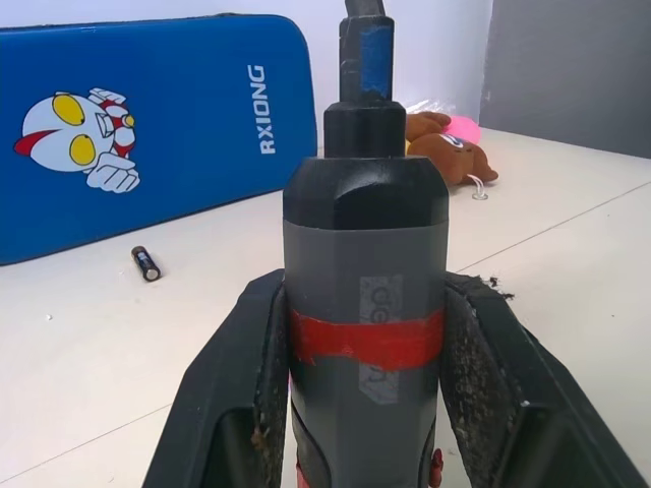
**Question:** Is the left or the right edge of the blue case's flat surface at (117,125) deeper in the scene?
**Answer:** the right edge

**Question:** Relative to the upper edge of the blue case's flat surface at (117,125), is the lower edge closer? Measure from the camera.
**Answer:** no

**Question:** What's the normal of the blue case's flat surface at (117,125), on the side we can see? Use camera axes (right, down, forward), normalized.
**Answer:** [0.56, 0.38, -0.74]

